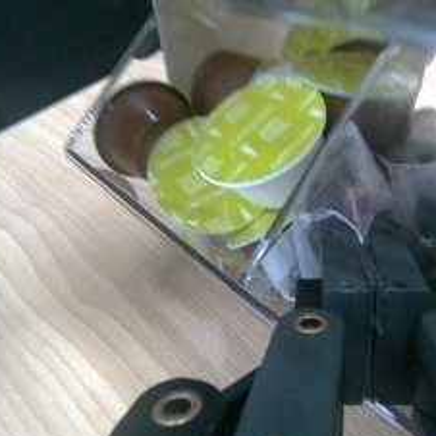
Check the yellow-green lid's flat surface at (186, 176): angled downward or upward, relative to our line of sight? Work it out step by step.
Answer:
Normal (right, down, forward): [-0.04, -0.30, -0.95]
Result: up
